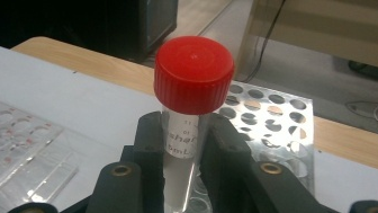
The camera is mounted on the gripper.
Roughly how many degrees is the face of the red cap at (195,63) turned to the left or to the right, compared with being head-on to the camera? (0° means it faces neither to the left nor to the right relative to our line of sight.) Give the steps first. Normal (right, down, forward): (0.09, -0.57, -0.81)
Result: Right by 9°
